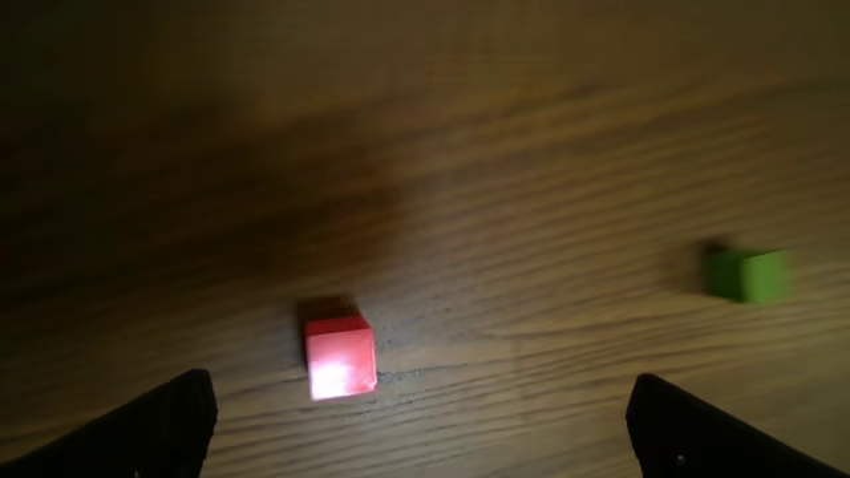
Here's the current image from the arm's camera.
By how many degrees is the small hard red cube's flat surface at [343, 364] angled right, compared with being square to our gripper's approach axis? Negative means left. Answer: 18
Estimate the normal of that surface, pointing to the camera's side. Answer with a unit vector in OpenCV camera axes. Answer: [0.23, -0.01, -0.97]
